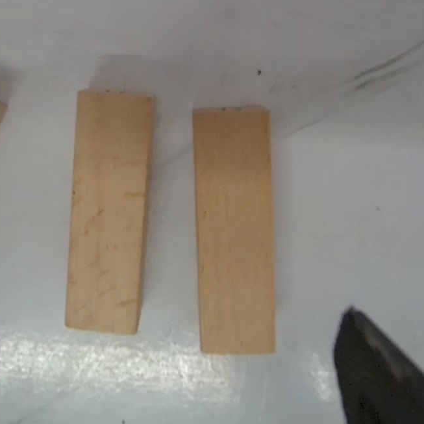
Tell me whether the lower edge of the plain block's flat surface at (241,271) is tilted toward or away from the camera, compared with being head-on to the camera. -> away
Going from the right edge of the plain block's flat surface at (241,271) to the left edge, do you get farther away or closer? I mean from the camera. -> closer
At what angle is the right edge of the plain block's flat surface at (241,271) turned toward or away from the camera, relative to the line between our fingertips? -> 2° toward
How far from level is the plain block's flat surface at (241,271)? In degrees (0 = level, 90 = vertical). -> 3°
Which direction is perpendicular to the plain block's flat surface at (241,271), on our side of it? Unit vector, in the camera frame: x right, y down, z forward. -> (0.07, 0.26, -0.96)
